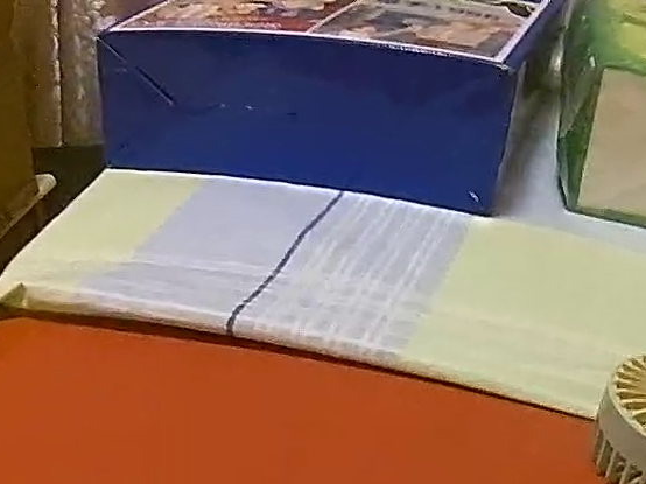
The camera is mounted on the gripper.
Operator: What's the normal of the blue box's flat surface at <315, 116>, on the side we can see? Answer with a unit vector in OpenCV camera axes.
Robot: (-0.31, 0.43, -0.85)
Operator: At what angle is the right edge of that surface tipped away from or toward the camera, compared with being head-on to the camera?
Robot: 20° toward
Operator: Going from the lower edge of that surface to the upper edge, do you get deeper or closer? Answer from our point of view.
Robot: closer
